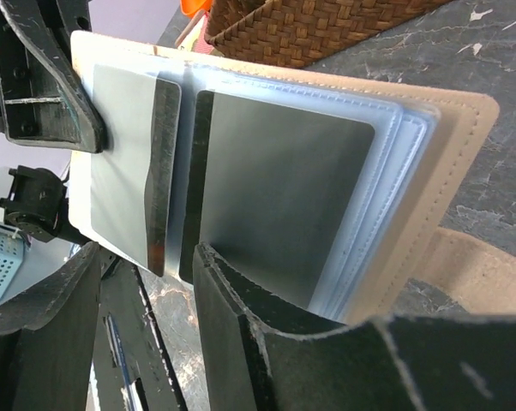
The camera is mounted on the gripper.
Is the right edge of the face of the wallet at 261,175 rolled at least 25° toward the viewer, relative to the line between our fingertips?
Yes.
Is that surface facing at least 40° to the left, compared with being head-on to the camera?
No.
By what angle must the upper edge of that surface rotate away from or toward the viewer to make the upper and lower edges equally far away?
Turn it 16° away from the viewer.
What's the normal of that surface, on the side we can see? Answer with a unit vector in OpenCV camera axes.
x=-0.38, y=0.32, z=-0.87
